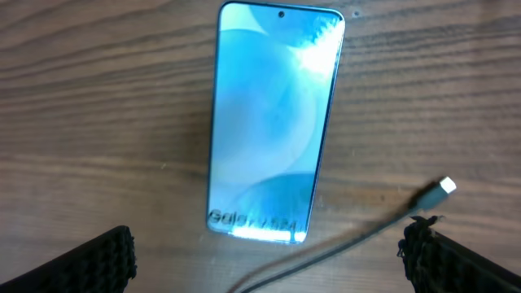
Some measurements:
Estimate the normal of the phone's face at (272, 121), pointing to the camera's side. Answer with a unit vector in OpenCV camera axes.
x=-0.06, y=0.28, z=-0.96

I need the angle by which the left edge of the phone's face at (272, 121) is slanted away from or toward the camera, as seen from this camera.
Away by 1 degree.

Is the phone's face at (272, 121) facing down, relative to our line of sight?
Yes.

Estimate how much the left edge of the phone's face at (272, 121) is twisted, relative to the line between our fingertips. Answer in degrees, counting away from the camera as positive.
3

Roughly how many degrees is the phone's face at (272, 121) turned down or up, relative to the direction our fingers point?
Up by 10 degrees.

